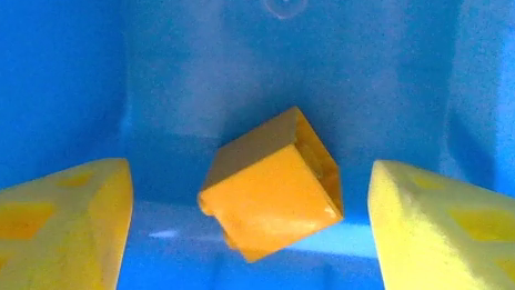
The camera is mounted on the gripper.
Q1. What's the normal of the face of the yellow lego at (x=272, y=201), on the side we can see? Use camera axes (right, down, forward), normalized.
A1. x=-0.13, y=0.44, z=-0.89

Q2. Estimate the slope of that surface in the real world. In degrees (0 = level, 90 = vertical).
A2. 2 degrees

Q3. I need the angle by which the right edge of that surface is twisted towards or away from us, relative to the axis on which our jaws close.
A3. towards by 8 degrees

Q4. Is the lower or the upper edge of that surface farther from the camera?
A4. lower

